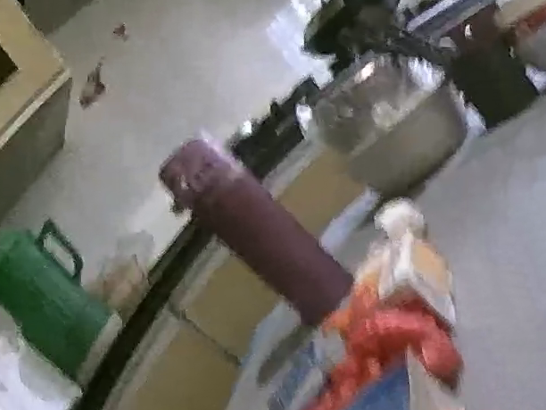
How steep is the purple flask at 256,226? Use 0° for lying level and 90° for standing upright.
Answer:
88 degrees
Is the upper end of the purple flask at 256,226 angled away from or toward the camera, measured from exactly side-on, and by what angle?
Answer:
6 degrees toward
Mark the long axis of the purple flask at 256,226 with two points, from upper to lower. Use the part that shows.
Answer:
180,145 and 337,307
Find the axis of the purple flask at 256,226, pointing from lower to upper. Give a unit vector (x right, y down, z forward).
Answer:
x=-0.70, y=-0.71, z=-0.09
